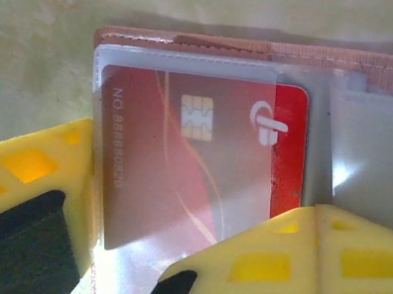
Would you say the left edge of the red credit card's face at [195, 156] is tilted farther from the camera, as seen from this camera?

Yes

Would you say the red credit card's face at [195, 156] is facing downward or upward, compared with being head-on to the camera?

Down

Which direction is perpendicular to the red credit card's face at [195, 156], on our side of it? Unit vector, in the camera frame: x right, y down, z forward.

[-0.52, 0.30, -0.80]

